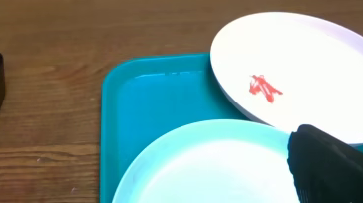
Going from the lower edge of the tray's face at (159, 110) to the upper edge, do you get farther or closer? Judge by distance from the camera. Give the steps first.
Normal (right, down, forward): (0.05, -0.72, -0.69)
Result: Farther.
